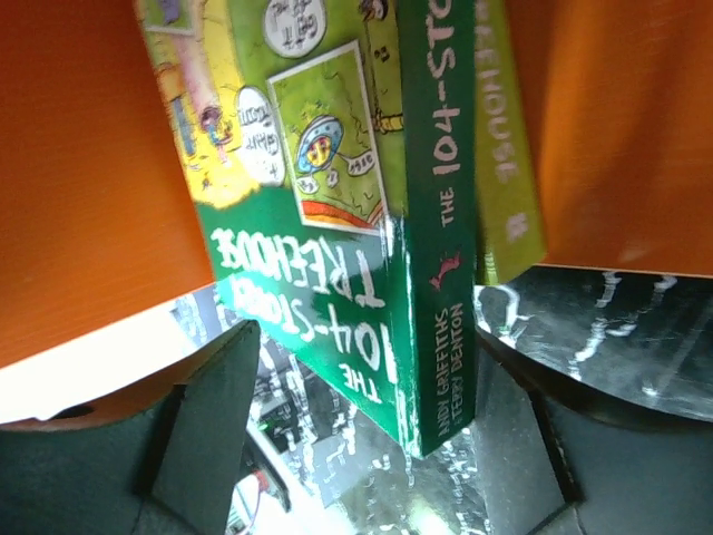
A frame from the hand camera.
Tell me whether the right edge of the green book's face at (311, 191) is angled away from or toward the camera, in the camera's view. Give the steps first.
Normal (right, down, forward): (-0.76, 0.33, -0.55)
Result: toward the camera
